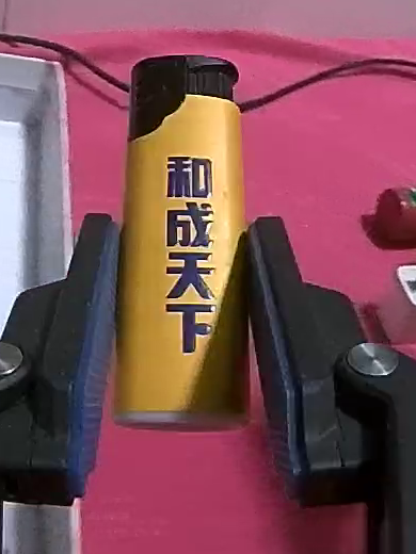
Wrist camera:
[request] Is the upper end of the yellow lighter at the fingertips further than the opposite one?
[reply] yes
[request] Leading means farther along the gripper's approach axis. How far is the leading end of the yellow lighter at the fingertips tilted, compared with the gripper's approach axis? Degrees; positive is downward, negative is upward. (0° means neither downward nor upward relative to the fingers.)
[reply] -35
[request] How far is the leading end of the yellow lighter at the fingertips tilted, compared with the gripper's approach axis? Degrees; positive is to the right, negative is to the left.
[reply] 1
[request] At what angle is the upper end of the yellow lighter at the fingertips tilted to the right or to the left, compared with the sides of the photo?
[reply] 0 deg
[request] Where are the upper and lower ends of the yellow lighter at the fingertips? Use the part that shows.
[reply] (183, 55) and (179, 427)
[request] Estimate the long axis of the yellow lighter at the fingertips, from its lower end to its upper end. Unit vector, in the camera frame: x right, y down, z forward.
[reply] (-0.01, -0.92, 0.39)
